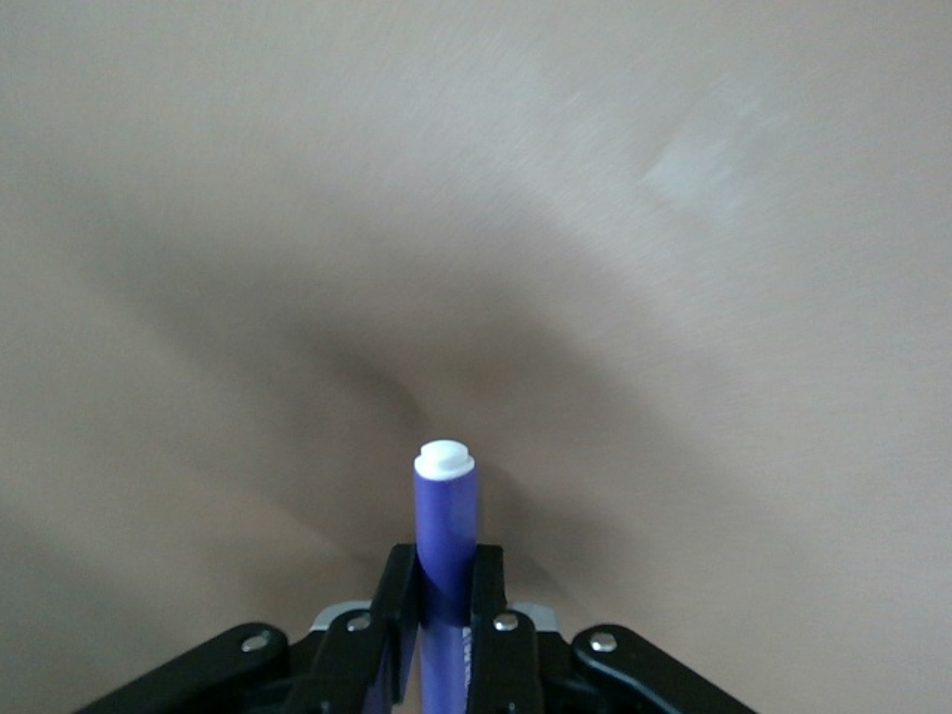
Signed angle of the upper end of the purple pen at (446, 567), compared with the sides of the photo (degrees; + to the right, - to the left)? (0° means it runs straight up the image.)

1

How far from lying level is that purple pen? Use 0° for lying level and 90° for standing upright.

2°

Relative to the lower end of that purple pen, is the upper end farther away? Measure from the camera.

no

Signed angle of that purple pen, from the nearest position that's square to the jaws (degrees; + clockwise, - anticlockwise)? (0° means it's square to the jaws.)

3

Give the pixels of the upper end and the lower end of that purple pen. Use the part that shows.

(448, 441) and (444, 713)

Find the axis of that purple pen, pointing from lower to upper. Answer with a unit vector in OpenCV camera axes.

x=0.03, y=-0.97, z=-0.24

